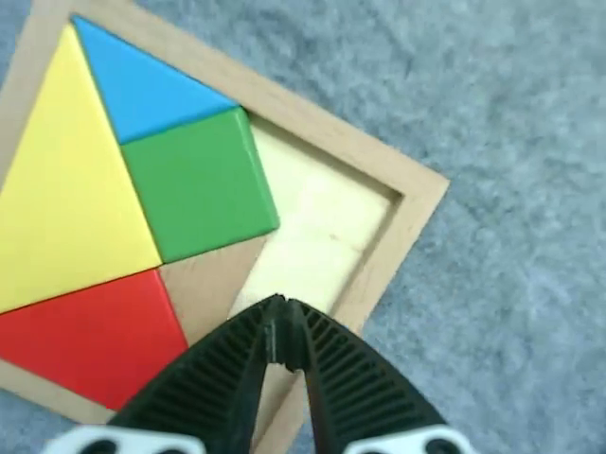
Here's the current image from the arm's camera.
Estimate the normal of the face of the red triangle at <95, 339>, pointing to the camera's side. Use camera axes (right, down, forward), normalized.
(-0.07, 0.18, -0.98)

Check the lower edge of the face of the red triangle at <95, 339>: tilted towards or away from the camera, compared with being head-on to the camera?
Away

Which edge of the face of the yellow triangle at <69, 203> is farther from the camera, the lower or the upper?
Lower

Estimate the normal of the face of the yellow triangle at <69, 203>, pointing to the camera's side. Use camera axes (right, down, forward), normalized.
(-0.06, 0.20, -0.98)

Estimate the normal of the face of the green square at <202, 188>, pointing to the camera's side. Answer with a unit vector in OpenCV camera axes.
(-0.06, 0.17, -0.98)

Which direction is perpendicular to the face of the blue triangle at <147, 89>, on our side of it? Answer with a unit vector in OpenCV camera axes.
(-0.04, 0.20, -0.98)

